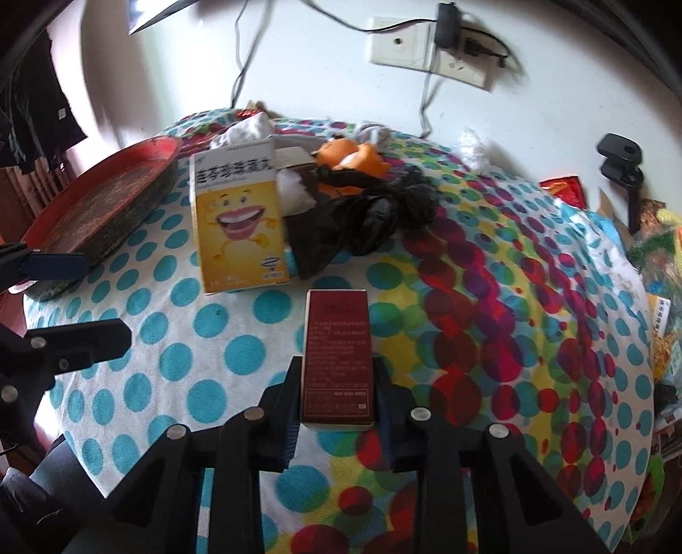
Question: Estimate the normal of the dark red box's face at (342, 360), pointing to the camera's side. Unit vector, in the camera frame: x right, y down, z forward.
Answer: (-0.02, -0.67, -0.74)

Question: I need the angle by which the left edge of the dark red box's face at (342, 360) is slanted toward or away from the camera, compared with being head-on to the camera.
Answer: 1 degree away.

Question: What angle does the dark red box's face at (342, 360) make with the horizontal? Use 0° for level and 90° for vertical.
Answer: 4 degrees.

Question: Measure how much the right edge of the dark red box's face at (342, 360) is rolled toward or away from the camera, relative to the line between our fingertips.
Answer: 2 degrees toward.

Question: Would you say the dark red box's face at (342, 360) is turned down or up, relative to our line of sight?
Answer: Up.

